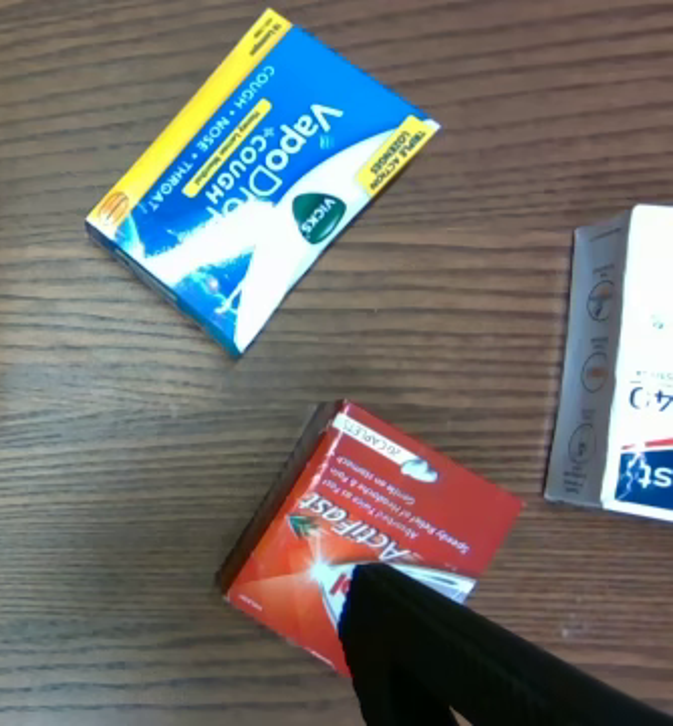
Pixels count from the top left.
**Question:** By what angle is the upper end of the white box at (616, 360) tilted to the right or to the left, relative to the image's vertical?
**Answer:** 1 degree to the right

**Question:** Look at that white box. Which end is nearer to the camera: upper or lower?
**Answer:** the lower end

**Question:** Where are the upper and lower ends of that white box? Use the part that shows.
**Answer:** (618, 206) and (614, 514)

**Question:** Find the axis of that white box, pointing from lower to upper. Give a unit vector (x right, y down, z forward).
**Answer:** (0.06, -0.98, 0.18)

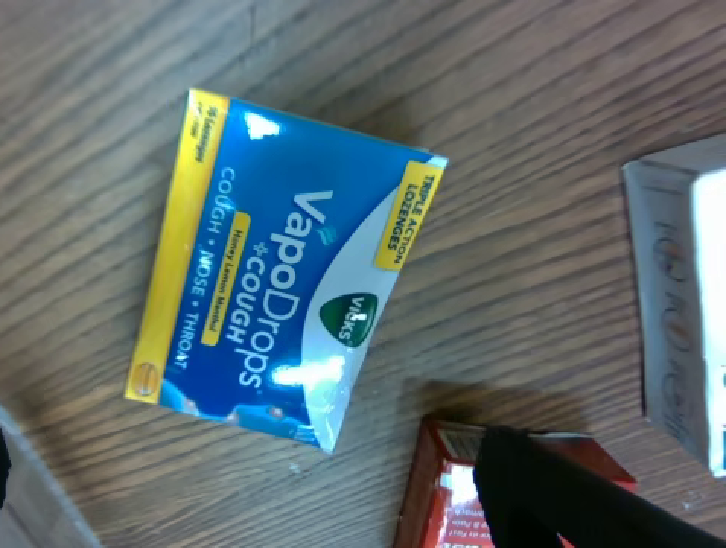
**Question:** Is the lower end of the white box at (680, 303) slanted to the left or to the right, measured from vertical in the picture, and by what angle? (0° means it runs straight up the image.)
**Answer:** 1 degree to the right

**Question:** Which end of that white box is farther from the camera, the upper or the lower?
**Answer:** the lower end

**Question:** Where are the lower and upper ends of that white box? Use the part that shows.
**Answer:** (685, 470) and (677, 141)

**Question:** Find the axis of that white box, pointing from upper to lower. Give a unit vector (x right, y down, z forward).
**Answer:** (0.21, 0.90, 0.38)

